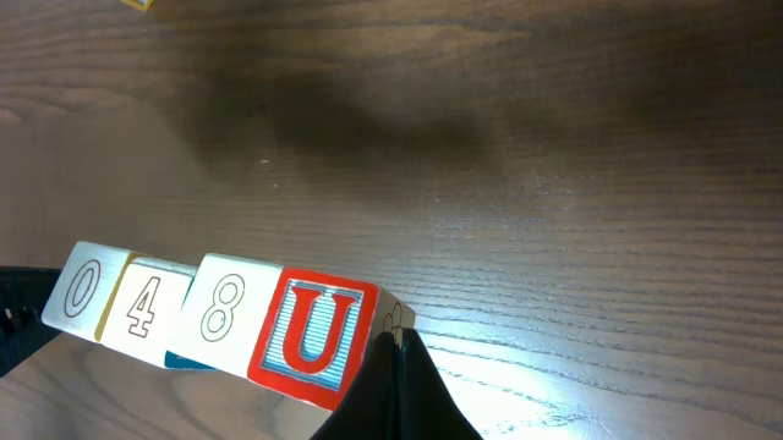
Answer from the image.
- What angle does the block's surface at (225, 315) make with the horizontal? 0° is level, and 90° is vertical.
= 23 deg
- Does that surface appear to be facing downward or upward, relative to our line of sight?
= up
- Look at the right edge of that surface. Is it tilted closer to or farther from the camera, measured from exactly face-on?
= closer
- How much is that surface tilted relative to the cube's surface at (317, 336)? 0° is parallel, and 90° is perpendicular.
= 4 deg
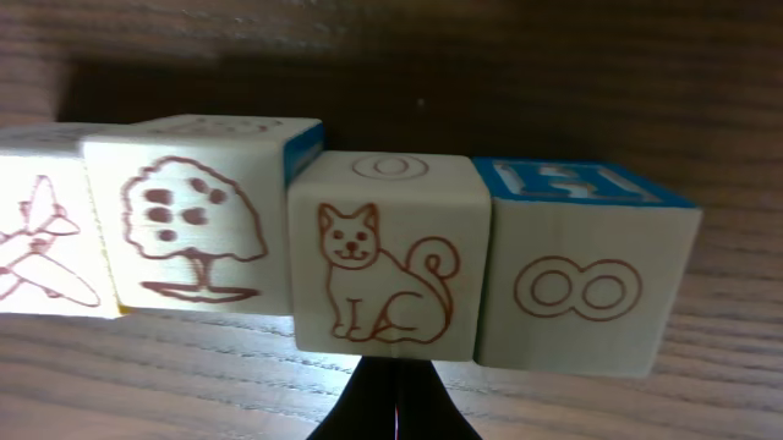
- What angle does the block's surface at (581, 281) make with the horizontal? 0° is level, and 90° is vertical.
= 1 deg
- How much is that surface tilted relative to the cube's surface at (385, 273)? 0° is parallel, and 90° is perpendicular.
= 1 deg
